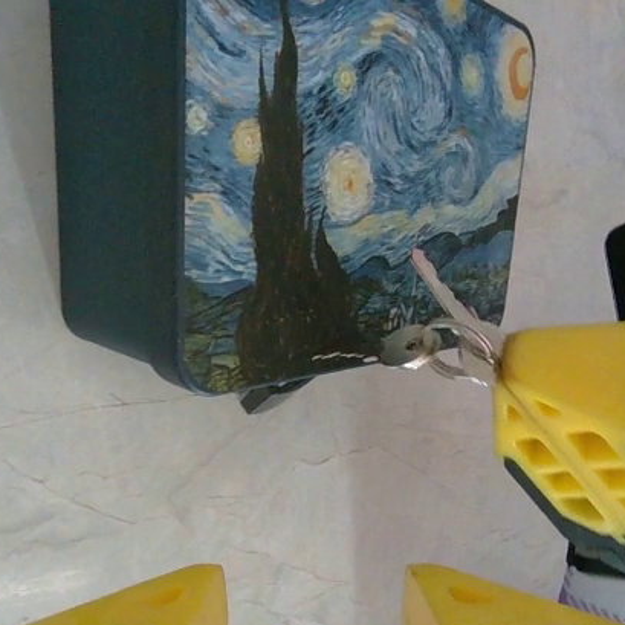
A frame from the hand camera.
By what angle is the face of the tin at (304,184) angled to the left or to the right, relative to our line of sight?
44 degrees to the right
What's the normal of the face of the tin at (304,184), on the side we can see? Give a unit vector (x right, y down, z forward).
[0.71, 0.14, -0.69]
